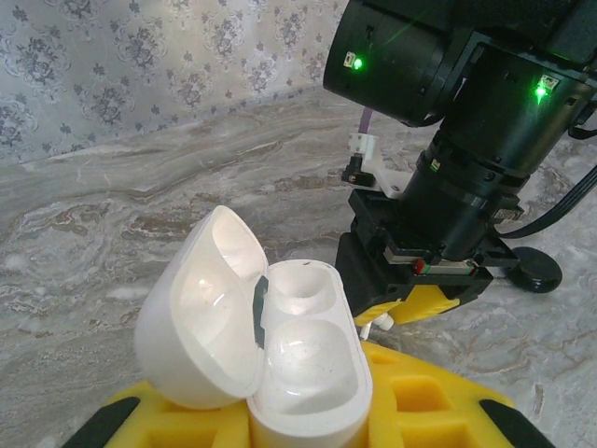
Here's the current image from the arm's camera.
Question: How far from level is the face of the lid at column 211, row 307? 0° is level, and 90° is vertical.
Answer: 44 deg

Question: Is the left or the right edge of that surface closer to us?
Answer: The left edge

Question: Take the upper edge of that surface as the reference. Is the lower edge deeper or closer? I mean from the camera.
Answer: Closer

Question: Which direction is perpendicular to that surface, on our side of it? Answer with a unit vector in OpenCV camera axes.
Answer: (0.73, -0.60, -0.33)

